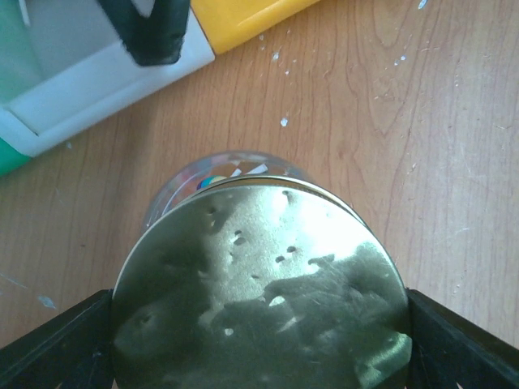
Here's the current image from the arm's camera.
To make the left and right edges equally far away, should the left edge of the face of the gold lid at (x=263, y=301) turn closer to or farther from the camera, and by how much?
Turn it 3° closer to the camera.
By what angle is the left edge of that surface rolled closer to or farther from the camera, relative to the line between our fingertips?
4° farther.
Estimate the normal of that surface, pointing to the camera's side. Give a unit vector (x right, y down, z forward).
(-0.06, 0.03, -1.00)
